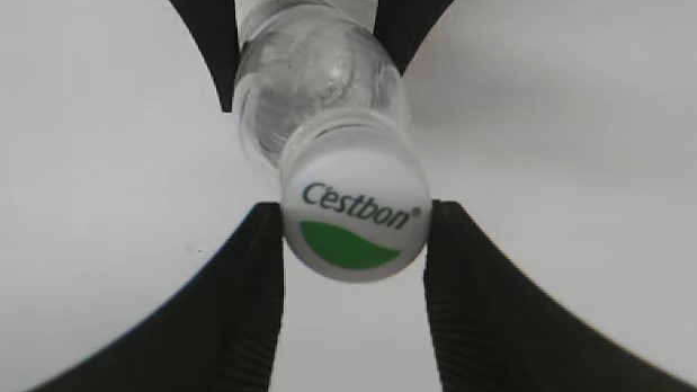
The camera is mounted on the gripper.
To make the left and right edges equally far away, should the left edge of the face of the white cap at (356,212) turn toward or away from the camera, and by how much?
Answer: Turn it 1 degree toward the camera
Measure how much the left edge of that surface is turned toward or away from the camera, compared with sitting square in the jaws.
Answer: 2 degrees away
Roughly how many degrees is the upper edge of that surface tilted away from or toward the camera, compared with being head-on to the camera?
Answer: 24 degrees toward
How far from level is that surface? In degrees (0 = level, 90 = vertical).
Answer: 11 degrees
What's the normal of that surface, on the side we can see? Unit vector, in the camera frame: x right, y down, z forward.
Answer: x=-0.02, y=0.38, z=-0.92
